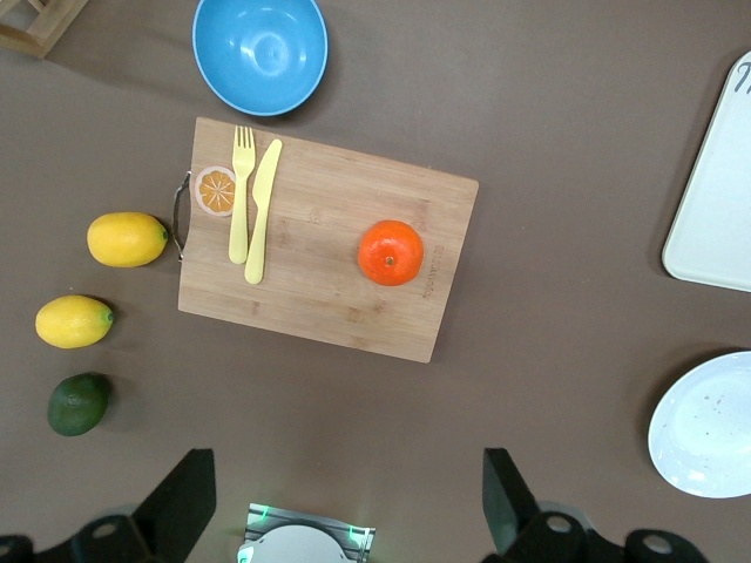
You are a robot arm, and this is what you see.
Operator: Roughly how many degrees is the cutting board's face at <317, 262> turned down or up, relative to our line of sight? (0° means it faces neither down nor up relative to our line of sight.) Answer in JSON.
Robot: {"direction": "down", "degrees": 14}
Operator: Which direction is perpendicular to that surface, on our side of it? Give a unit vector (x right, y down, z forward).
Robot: [-0.02, 0.28, -0.96]
